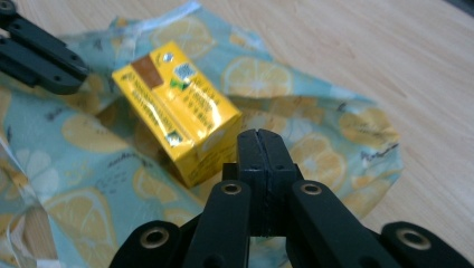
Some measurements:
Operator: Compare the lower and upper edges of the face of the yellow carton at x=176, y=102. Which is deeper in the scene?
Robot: the upper edge
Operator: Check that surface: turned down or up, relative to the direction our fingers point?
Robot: up
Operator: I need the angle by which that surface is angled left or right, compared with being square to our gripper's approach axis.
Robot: right by 2 degrees
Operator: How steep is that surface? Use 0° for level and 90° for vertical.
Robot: 3 degrees
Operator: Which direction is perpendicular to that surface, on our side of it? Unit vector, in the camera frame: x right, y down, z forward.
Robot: [0.03, -0.41, -0.91]
